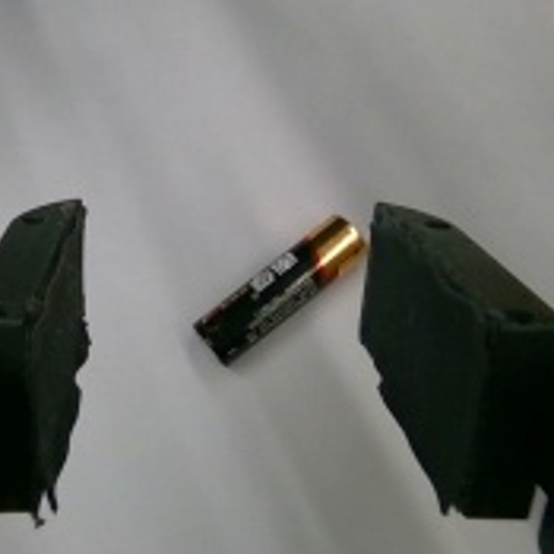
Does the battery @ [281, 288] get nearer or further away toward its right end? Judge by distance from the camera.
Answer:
further away
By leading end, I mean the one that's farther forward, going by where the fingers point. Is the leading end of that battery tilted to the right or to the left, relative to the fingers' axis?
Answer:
right
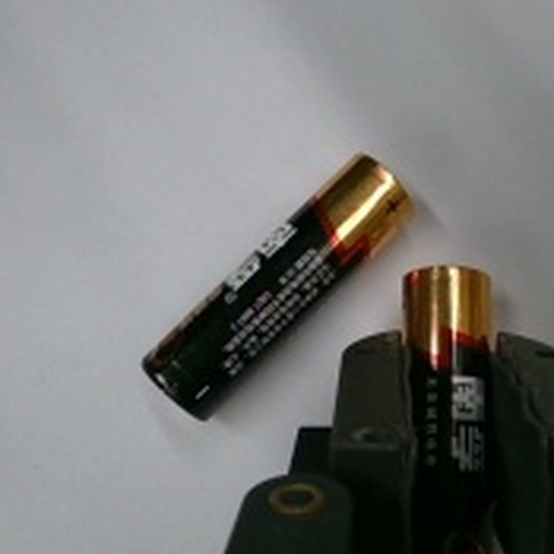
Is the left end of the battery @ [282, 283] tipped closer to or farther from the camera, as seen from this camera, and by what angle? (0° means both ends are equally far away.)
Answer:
closer by 6 degrees
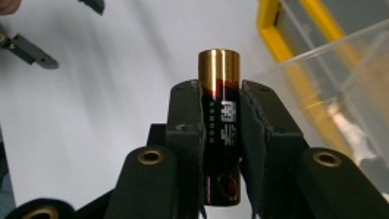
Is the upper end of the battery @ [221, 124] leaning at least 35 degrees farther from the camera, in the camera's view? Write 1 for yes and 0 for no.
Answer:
0
